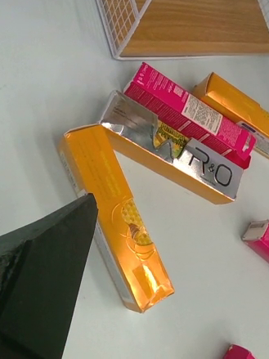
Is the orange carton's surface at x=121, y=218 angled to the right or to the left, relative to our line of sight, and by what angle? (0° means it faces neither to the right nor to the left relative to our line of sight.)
16° to the right.
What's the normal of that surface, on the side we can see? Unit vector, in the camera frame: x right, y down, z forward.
[0.32, -0.20, -0.93]
